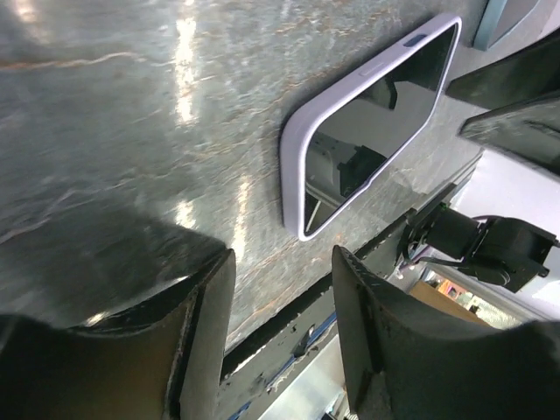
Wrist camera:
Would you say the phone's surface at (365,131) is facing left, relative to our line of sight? no
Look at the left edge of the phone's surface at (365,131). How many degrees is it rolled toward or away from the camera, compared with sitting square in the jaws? toward the camera by 49 deg
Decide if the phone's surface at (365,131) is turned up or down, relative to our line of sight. down
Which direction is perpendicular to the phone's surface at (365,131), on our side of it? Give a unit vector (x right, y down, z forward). x=0.74, y=0.47, z=-0.48
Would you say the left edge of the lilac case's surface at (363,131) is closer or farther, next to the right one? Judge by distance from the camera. closer
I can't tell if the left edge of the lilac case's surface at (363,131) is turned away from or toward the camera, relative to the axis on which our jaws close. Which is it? toward the camera
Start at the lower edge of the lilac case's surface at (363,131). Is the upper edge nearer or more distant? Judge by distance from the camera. nearer
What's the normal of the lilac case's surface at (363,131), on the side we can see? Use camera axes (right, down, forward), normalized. x=0.74, y=0.47, z=-0.48
